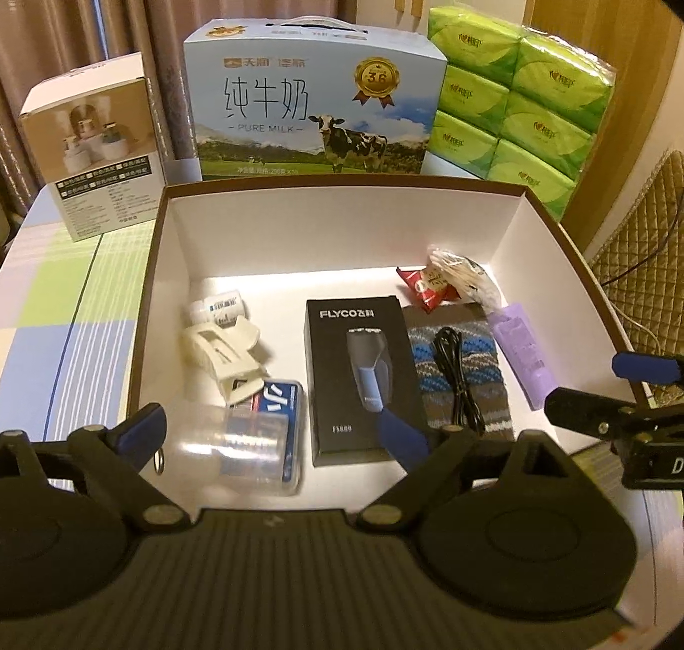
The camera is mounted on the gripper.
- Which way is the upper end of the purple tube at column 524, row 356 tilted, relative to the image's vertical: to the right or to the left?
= Left.
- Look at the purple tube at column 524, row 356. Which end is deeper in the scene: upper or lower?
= Upper.
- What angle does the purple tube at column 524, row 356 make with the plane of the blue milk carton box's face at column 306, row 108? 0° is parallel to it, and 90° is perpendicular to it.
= 77 degrees.
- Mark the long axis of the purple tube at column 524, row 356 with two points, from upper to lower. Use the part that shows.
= column 499, row 308 and column 547, row 404
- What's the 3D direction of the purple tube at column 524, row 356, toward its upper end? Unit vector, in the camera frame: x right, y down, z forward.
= x=-0.21, y=-0.77, z=0.60
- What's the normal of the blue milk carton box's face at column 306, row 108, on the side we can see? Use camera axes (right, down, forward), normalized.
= x=-0.01, y=0.82, z=-0.57
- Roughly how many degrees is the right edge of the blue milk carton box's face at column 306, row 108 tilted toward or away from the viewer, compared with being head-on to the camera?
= Toward by 3 degrees.
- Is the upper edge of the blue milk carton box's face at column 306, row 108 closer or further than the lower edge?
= Closer.
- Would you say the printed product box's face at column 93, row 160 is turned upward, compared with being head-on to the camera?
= Nope.
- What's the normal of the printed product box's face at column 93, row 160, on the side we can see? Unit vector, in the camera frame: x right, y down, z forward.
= x=0.40, y=0.79, z=-0.46
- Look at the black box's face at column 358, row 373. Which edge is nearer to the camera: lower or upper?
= Lower.
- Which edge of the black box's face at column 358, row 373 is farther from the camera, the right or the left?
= Right.
